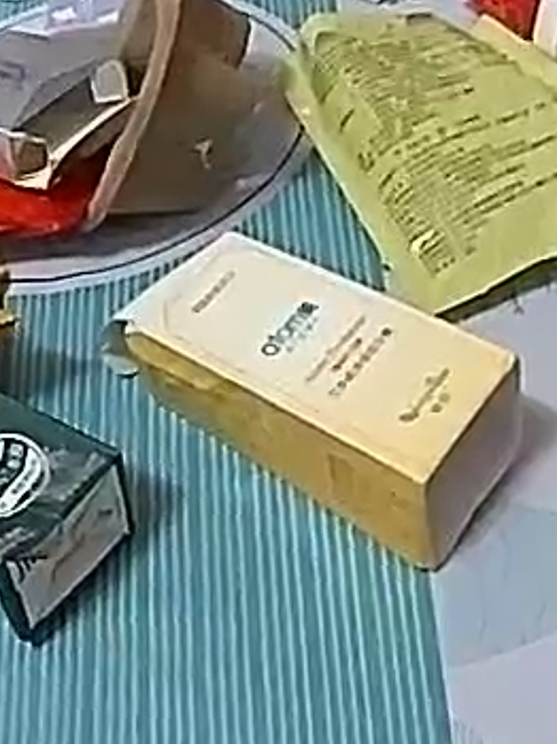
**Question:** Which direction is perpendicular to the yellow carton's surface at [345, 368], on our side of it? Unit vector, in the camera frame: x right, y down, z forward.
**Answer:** x=-0.22, y=-0.61, z=-0.76

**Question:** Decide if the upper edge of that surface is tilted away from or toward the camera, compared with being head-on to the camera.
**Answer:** away

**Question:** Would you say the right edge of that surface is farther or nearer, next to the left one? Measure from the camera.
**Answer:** nearer

